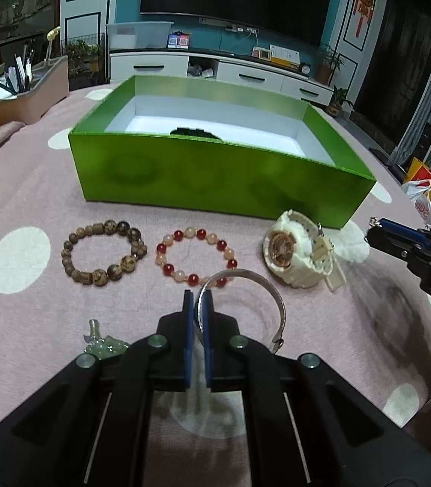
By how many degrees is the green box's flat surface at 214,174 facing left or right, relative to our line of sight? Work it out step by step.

Normal (right, down, forward): x=0.02, y=0.81, z=-0.59
Result: Right by 2°.

